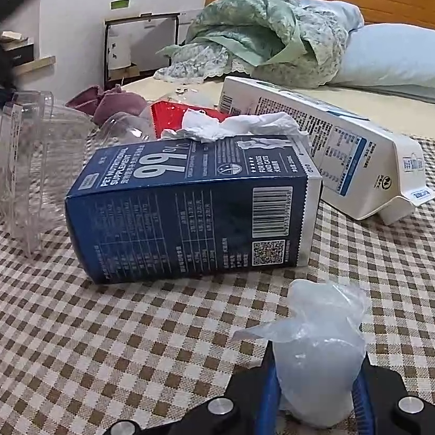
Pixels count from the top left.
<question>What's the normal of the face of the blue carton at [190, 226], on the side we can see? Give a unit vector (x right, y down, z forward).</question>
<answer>x=0.08, y=0.50, z=-0.86</answer>
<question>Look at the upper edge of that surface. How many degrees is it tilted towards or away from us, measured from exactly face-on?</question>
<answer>31° towards</answer>
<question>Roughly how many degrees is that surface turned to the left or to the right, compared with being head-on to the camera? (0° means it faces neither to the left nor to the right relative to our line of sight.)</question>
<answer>1° right</answer>
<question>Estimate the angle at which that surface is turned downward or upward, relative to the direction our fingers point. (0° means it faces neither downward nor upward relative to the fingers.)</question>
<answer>25° down</answer>
